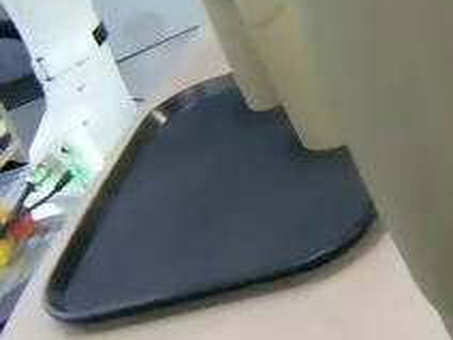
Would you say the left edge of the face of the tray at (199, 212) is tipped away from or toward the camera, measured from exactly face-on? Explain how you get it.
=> Normal (right, down, forward): [-0.40, -0.83, -0.39]
Result: Away
